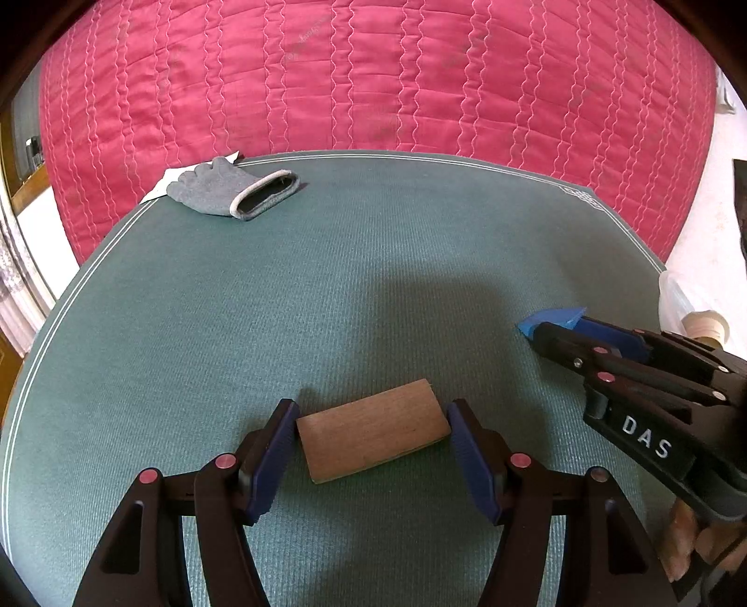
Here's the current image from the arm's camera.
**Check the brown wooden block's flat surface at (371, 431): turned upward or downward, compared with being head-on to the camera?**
Up.

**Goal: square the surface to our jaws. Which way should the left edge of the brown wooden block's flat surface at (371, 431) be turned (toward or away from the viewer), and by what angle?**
Turn it 2° away from the viewer.

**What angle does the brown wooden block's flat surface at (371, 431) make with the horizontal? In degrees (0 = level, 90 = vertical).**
2°.

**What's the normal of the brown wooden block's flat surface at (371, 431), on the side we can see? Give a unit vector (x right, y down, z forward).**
[0.04, -0.67, -0.75]

